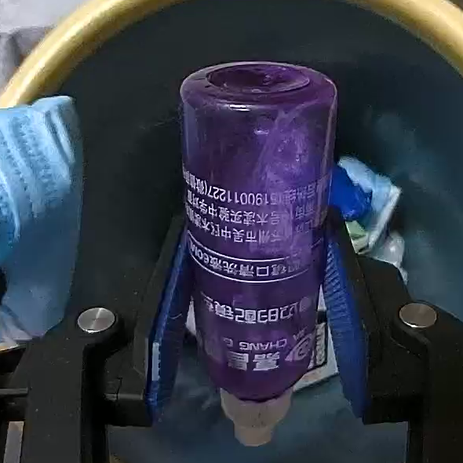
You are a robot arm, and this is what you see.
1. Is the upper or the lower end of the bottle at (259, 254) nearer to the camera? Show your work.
Ends: lower (258, 444); upper (260, 62)
Axis, upper to lower (right, down, forward): [0.02, 0.83, 0.55]
Result: Upper.
